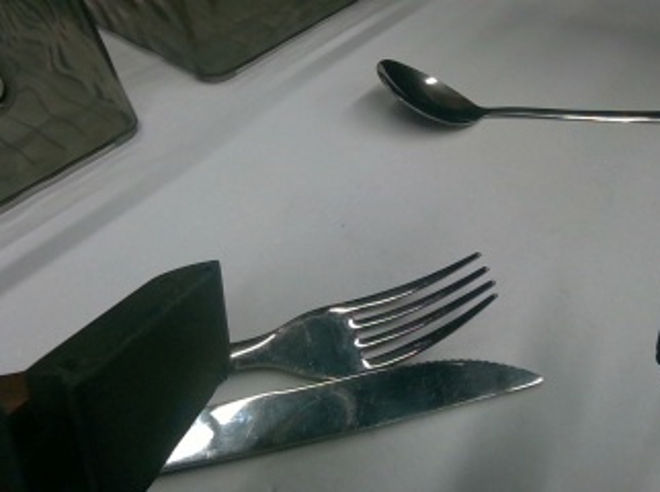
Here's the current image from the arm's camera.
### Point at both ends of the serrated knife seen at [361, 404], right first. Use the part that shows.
[536, 363] and [163, 448]

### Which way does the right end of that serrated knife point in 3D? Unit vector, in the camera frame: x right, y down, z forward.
x=0.99, y=-0.15, z=0.08

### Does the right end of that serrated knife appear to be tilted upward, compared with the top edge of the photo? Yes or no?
yes

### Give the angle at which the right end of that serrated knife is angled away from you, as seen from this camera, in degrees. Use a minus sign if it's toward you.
6

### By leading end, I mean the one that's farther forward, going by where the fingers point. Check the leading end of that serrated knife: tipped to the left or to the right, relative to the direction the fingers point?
to the right

